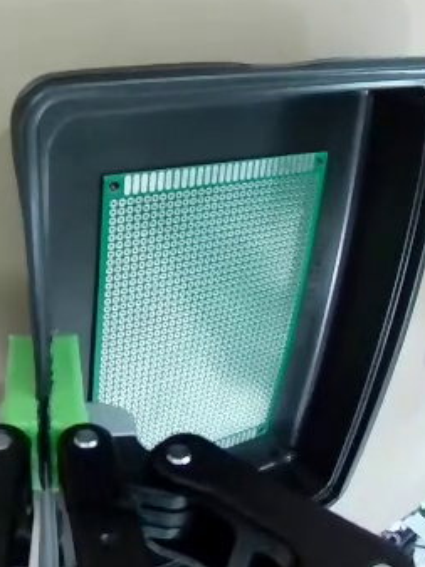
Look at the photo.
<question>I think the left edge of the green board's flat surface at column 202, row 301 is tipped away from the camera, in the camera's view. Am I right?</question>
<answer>no</answer>
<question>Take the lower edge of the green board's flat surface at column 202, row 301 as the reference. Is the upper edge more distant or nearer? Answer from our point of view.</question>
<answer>nearer</answer>
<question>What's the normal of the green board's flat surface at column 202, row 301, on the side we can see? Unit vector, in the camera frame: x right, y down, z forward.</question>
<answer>(0.53, 0.50, -0.69)</answer>
